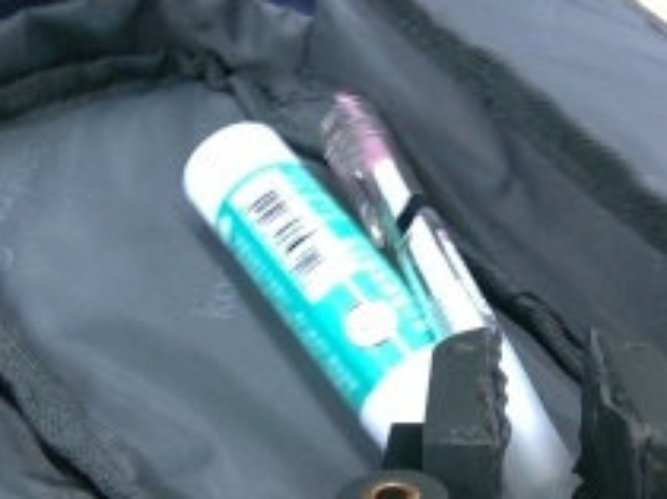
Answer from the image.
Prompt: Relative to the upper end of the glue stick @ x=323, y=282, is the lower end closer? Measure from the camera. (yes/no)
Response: Yes.

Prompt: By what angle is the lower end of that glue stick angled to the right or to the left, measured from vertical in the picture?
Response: 38 deg to the right.

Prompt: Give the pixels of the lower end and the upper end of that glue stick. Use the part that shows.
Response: x=426, y=414 and x=210, y=136

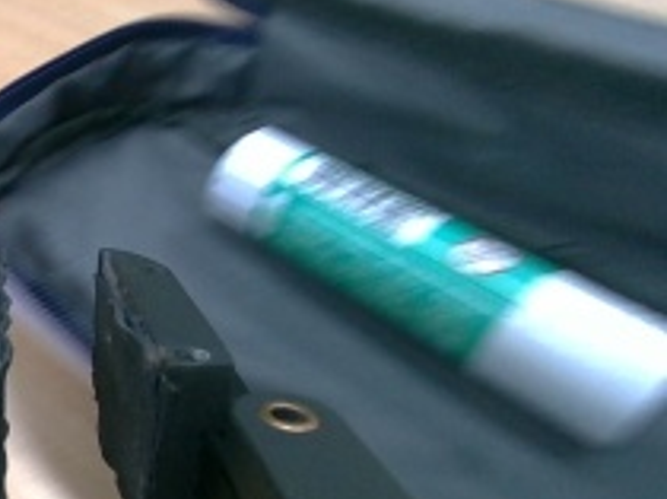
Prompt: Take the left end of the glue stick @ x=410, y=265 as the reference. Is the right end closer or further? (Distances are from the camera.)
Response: Closer.

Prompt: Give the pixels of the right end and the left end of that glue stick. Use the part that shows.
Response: x=662, y=408 and x=222, y=156

